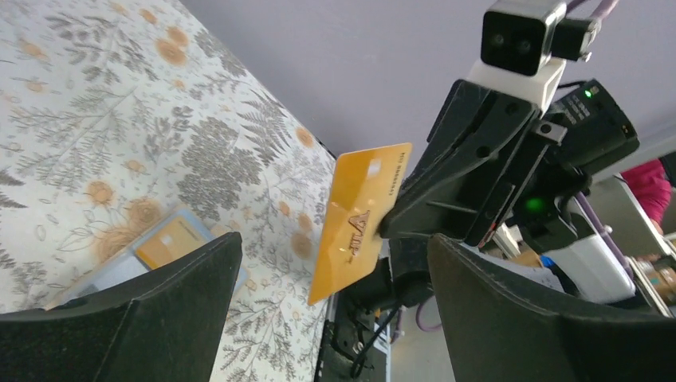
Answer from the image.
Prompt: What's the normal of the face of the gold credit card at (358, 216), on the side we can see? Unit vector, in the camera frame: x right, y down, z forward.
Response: x=0.68, y=0.42, z=-0.60

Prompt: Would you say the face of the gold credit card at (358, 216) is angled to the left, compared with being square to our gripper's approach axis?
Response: No

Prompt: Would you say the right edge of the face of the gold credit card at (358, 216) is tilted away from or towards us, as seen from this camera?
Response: Away from us

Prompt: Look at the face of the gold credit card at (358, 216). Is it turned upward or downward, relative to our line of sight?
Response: Downward

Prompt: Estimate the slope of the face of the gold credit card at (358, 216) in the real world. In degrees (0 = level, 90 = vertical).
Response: 52°

